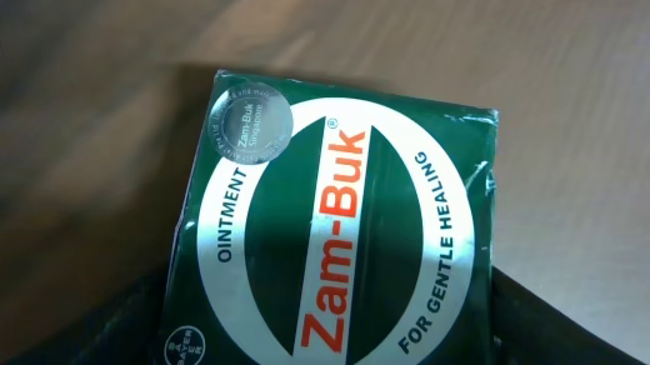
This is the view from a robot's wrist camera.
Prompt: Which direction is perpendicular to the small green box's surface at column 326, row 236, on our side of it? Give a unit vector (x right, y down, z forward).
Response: x=0.06, y=-0.14, z=-0.99

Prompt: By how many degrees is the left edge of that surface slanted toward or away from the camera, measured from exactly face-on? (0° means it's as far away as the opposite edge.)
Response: toward by 4°

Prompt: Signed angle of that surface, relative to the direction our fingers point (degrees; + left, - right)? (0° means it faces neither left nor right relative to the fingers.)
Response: -3

